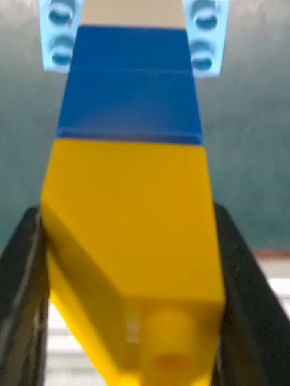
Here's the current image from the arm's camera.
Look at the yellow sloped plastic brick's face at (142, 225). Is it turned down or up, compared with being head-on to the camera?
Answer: up
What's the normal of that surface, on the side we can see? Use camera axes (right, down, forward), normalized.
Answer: (0.01, -0.58, -0.81)
